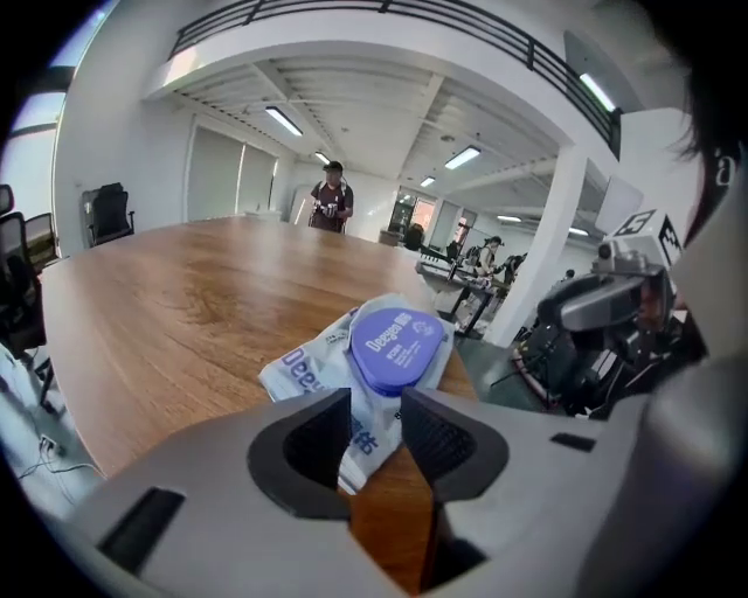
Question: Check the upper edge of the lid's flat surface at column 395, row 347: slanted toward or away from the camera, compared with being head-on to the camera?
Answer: away

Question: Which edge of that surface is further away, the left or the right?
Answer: right

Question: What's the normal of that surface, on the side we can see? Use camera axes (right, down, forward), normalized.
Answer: (0.19, -0.79, -0.58)

